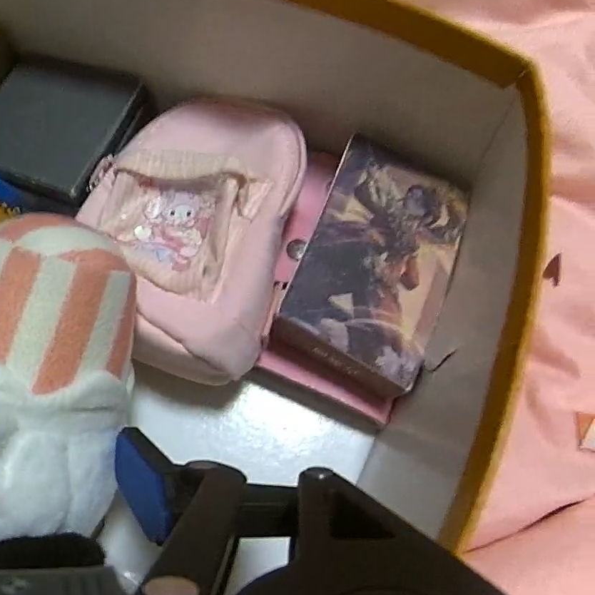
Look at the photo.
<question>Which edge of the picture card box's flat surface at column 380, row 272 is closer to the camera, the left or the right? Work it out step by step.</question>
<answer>Normal (right, down, forward): (0.17, -0.31, -0.93)
Result: the left edge</answer>
